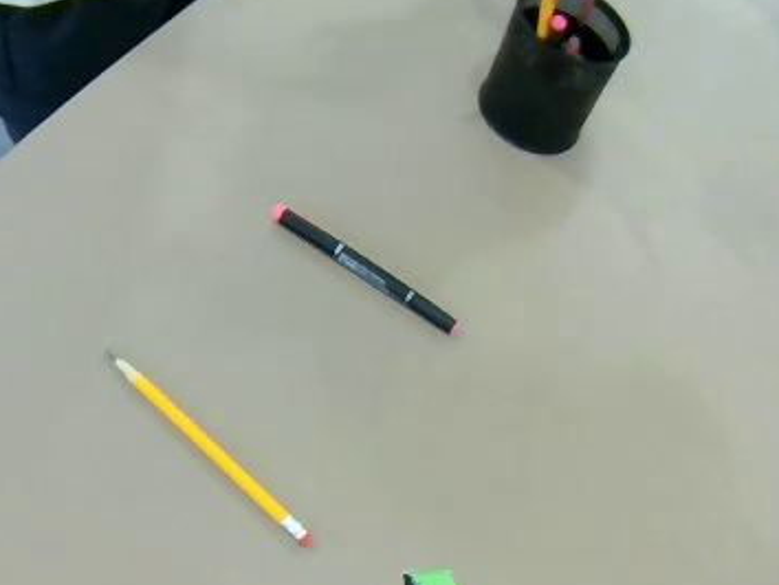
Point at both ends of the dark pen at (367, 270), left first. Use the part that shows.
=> (273, 210) and (460, 332)
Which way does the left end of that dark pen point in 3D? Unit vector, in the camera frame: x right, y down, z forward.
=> (-0.83, -0.55, 0.08)
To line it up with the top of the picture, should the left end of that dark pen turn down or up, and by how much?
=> turn it down by 33 deg
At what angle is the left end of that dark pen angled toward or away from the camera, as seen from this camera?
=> away from the camera by 7 deg
